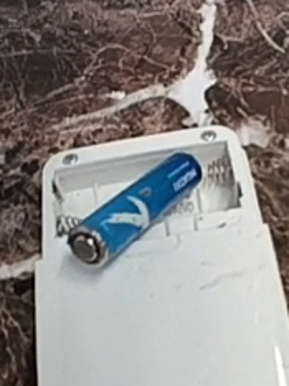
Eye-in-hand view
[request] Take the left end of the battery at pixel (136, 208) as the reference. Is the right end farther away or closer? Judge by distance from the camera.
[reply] farther away
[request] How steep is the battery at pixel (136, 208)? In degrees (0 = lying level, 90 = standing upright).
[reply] 22°
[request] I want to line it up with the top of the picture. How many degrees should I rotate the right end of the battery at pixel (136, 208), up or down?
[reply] turn it 38° down
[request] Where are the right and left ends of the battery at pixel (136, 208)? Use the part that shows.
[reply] (197, 161) and (76, 257)
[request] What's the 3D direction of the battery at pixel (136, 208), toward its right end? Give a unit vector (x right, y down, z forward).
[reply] [0.58, -0.44, 0.69]
